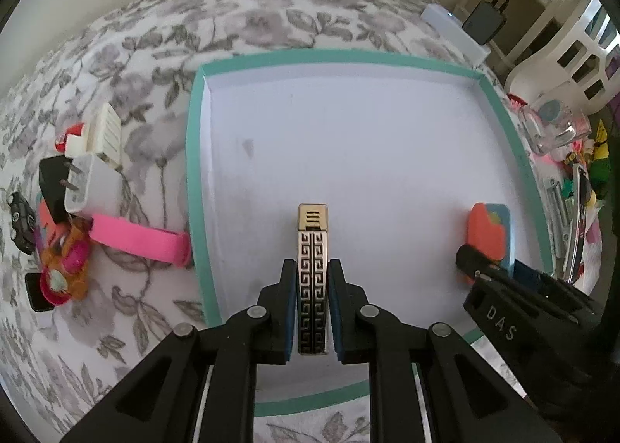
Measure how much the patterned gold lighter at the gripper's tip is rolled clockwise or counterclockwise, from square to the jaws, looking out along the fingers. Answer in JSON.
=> {"direction": "none", "degrees": 0}
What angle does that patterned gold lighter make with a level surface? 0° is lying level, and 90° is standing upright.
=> 5°
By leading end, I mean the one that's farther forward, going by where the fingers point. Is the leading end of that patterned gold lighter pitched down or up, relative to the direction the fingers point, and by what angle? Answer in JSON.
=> {"direction": "up", "degrees": 55}
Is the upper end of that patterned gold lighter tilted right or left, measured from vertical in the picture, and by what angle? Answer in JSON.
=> {"direction": "none", "degrees": 0}
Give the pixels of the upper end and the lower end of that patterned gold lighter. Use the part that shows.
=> column 312, row 203 and column 312, row 354
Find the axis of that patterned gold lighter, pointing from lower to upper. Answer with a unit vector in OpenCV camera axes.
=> [0.00, -0.96, 0.27]
